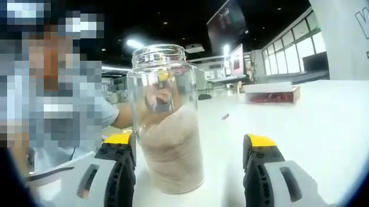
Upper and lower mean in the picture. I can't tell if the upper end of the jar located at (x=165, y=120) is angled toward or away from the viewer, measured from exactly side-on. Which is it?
Toward
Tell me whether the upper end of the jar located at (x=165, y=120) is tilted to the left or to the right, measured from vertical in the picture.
Left
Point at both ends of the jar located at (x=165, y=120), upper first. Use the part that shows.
(x=155, y=44) and (x=182, y=192)
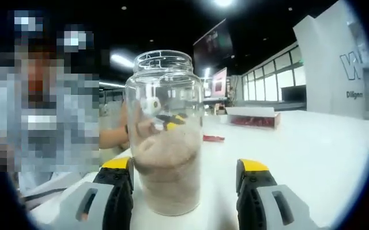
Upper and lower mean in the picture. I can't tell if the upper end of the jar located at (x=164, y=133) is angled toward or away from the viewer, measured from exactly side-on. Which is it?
Toward
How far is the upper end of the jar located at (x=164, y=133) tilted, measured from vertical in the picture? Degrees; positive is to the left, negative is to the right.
3
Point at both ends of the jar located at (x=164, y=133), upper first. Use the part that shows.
(x=163, y=50) and (x=172, y=215)
